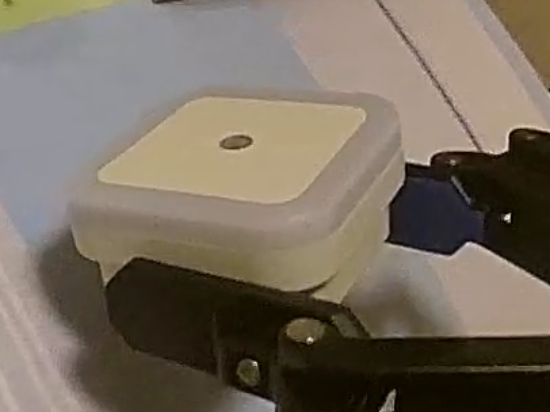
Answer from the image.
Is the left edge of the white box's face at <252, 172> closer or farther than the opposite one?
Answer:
farther
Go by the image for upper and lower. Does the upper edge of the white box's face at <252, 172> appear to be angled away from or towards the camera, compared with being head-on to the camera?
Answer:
away
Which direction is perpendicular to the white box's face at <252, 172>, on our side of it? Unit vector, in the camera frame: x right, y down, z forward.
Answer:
(-0.11, -0.87, -0.48)
